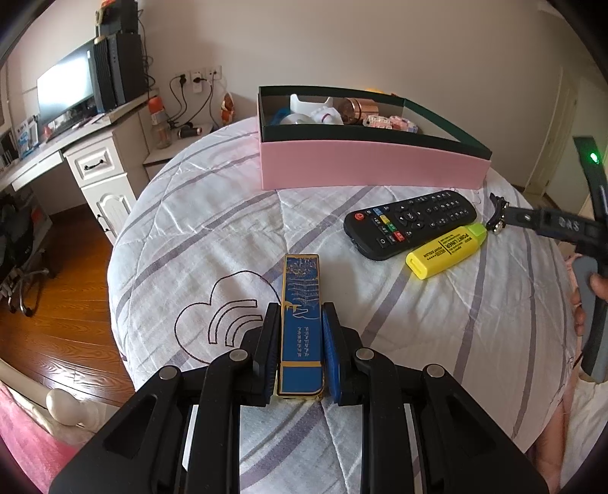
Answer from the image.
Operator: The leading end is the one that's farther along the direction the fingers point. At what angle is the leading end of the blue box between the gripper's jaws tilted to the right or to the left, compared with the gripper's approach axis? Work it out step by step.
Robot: Ends: upper 298,254; lower 302,397
Axis, lower to upper (right, down, forward): (-0.04, -0.70, 0.71)
Fingers: (-0.03, -0.25, 0.97)
Result: 1° left
